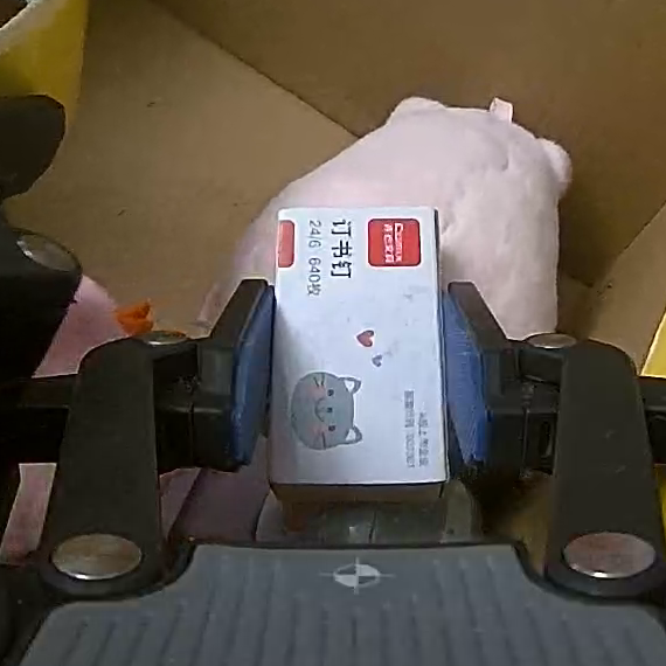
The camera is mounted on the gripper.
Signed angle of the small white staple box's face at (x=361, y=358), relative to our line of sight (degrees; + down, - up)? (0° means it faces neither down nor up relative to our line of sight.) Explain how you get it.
Normal (right, down, forward): (0.00, -0.37, -0.93)
Result: -20

